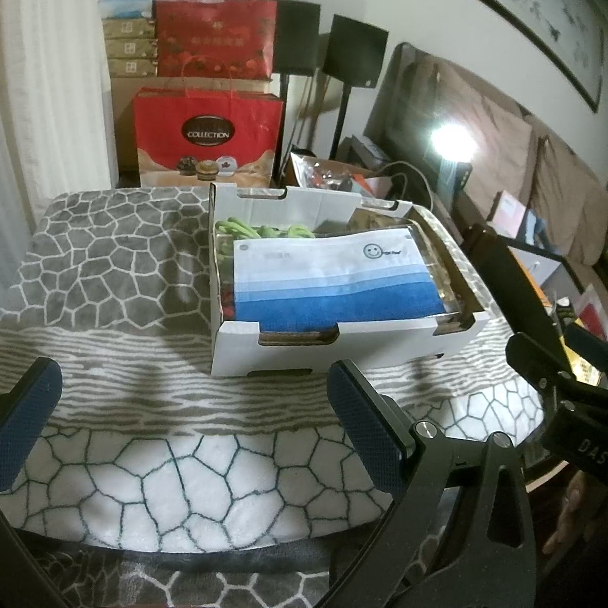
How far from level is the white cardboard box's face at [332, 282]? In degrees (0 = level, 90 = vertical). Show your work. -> Normal (right, down, forward): (0.10, -0.56, -0.82)
Up: (0.26, -0.64, -0.72)
Result: 12 degrees
